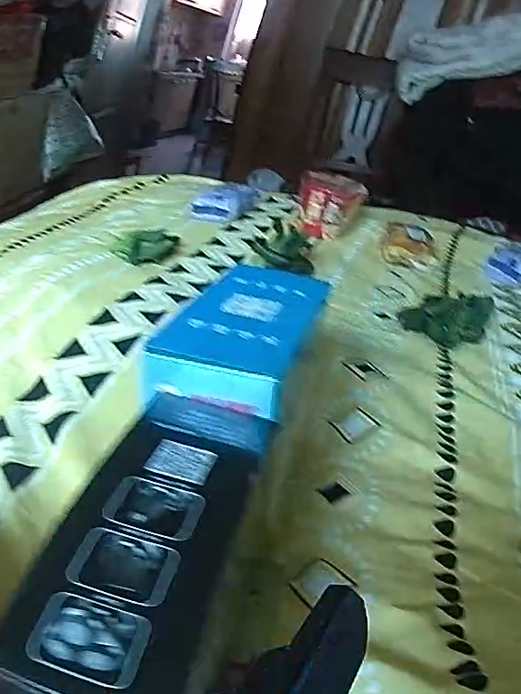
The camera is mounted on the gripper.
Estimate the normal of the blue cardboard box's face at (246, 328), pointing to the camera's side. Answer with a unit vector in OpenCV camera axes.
(0.11, -0.89, -0.44)
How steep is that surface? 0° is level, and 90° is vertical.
2°
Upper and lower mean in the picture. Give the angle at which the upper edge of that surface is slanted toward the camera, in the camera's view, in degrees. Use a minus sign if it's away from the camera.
-65
